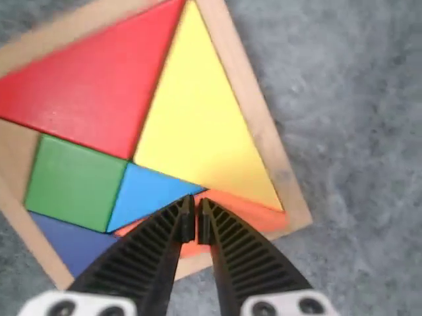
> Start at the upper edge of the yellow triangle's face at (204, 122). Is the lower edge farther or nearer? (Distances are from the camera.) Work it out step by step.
Normal (right, down, forward): (0.04, 0.27, -0.96)
Result: Farther
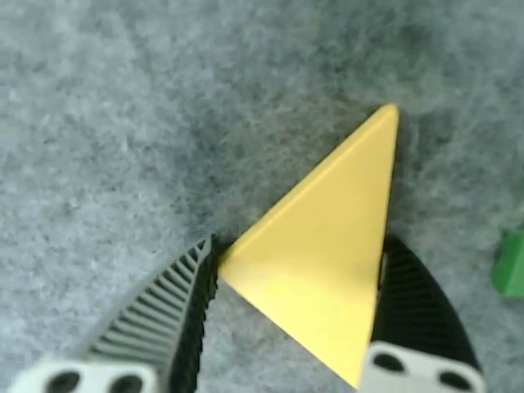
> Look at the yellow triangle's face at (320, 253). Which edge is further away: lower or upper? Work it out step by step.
Normal (right, down, forward): (-0.05, 0.37, -0.93)
Result: The lower edge
